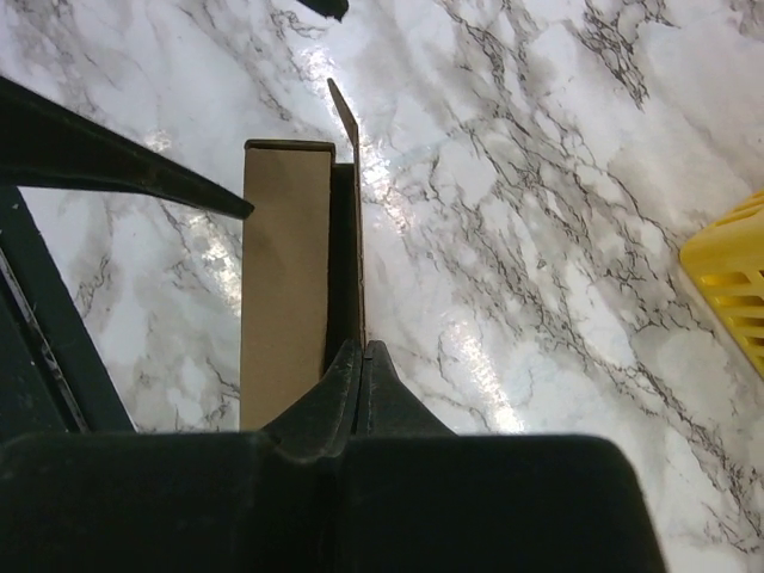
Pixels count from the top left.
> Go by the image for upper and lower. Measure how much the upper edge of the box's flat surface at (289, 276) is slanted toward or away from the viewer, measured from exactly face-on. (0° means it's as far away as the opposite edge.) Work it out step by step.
Normal (right, down, forward): (0.06, 0.00, -1.00)
Result: 1° away.
